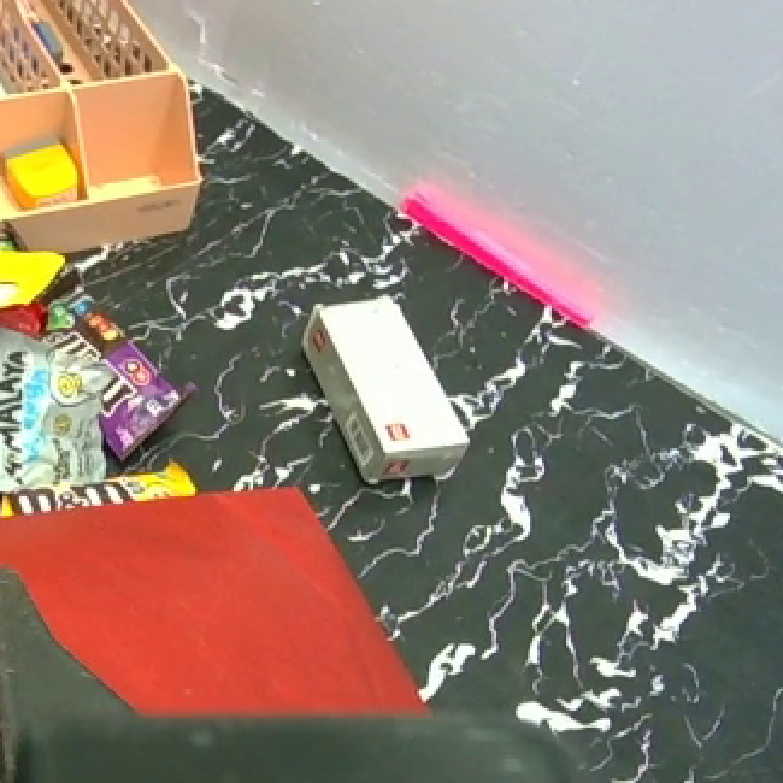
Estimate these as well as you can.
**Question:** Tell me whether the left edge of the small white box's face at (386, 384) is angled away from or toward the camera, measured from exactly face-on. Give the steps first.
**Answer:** Normal (right, down, forward): (0.31, -0.62, -0.72)
Result: toward

